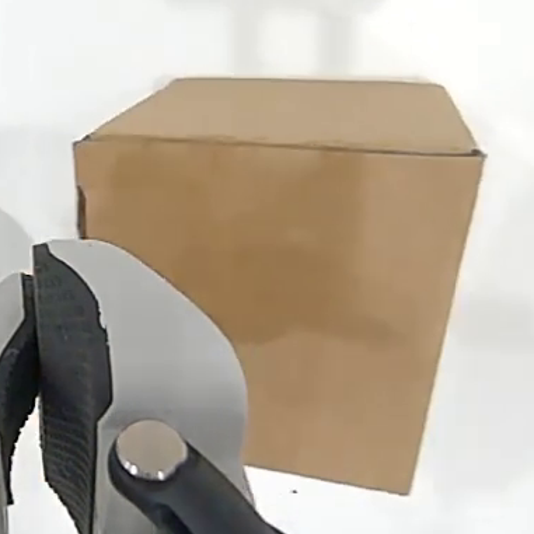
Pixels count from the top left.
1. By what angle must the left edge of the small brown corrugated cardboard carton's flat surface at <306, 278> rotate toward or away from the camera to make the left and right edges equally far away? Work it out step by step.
Normal (right, down, forward): (-0.14, 0.38, -0.92)
Result: turn it toward the camera by 5°
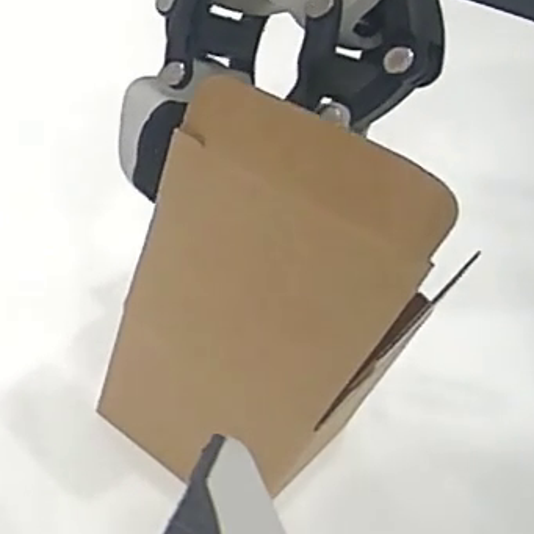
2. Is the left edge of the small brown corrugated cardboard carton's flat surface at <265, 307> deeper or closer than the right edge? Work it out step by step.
Normal (right, down, forward): (-0.52, 0.46, -0.72)
Result: deeper
